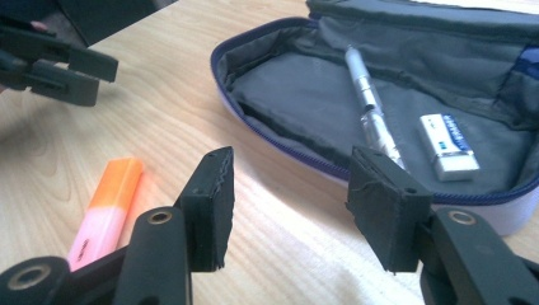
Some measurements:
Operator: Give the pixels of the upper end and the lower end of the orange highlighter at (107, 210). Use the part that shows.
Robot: (127, 155) and (84, 272)
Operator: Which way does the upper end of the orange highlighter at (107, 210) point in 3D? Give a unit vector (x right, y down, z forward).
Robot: x=-0.04, y=-0.77, z=0.63
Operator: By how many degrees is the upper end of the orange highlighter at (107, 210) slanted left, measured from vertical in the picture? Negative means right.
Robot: -20
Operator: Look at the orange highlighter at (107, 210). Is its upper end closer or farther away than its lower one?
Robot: Farther away.
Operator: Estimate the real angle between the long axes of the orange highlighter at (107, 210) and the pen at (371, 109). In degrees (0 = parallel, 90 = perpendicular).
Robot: 3 degrees.
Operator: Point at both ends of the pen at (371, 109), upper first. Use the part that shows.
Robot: (349, 45) and (392, 171)
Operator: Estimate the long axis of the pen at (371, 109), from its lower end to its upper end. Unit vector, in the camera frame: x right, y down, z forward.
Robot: x=0.02, y=-0.76, z=0.65
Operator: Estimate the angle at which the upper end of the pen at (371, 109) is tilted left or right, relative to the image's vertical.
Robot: 19 degrees left.
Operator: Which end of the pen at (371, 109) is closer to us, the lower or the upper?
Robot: Lower.
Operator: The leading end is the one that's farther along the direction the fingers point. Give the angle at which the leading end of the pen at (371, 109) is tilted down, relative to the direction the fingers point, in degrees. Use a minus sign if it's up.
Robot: -32
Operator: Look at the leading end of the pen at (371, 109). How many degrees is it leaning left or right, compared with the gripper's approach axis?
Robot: 1 degree right.
